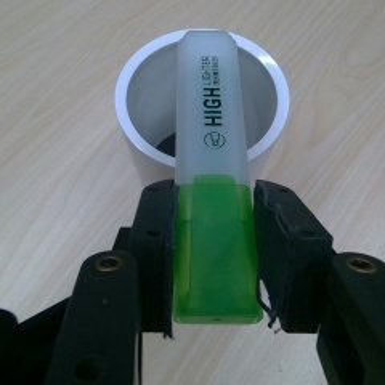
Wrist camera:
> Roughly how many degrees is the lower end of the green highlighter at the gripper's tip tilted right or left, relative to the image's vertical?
3° right
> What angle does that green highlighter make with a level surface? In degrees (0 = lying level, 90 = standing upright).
5°
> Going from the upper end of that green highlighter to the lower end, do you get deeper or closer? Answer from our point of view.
closer
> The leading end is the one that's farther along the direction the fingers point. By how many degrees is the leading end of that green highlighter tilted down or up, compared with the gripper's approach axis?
44° up
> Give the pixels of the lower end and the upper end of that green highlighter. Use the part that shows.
(x=217, y=324) and (x=203, y=30)
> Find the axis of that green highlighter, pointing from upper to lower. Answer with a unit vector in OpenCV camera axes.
(0.02, 0.88, -0.47)
